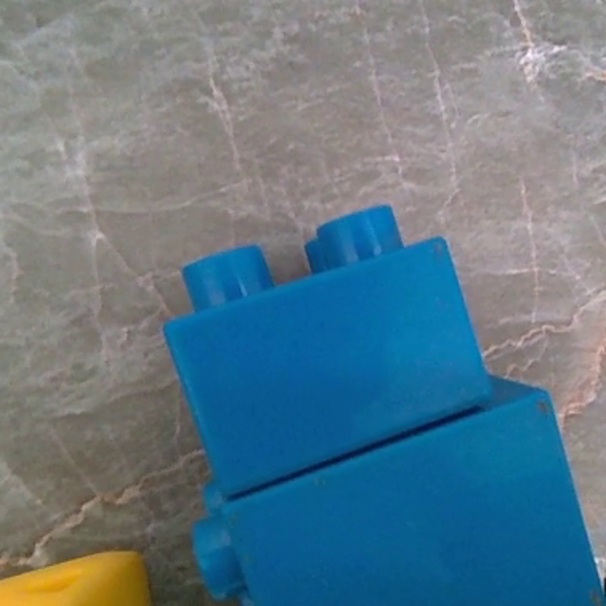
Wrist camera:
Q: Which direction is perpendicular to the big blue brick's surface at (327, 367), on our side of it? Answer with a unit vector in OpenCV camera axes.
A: x=0.07, y=0.00, z=-1.00
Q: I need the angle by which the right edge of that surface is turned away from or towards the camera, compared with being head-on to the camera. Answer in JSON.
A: {"direction": "away", "degrees": 6}
